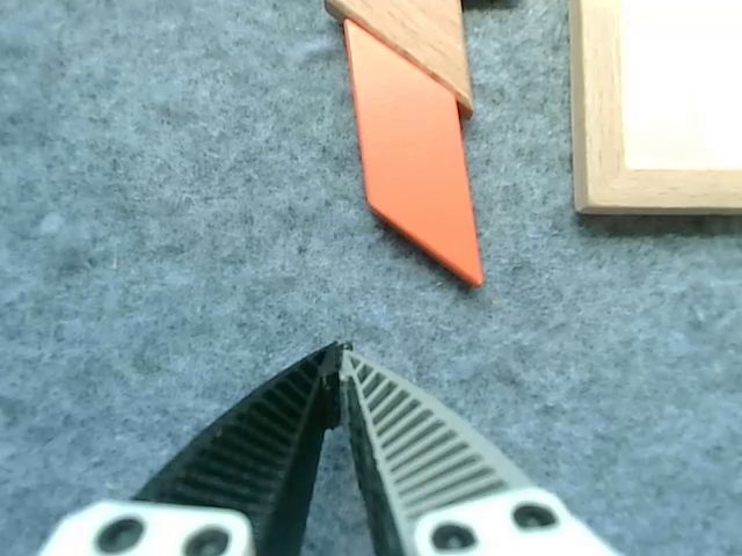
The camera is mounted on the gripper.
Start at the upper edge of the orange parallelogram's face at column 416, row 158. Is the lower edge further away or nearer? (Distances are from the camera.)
Nearer
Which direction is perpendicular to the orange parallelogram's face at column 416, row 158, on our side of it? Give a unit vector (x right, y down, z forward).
(-0.02, -0.07, -1.00)
